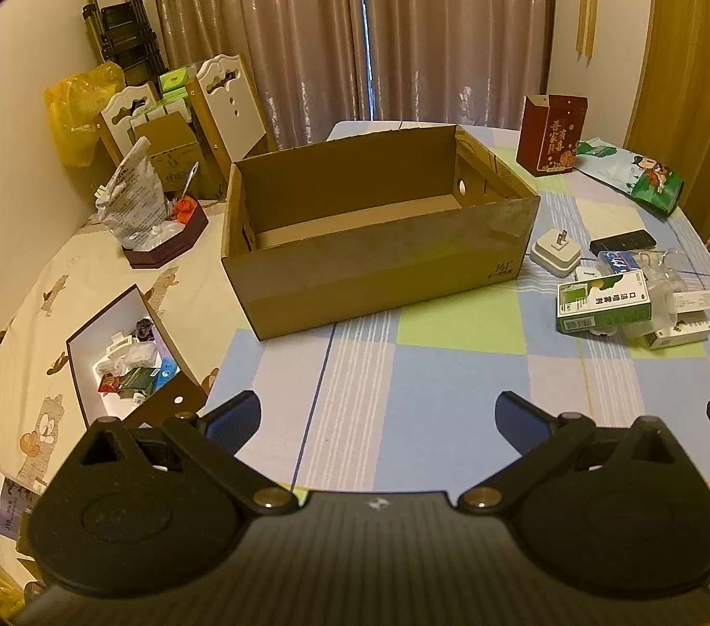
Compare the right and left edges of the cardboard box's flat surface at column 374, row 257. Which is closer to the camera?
Left
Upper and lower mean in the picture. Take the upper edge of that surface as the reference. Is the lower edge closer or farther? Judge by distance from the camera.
Farther
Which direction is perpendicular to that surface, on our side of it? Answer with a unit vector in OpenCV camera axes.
x=0.22, y=0.74, z=-0.64
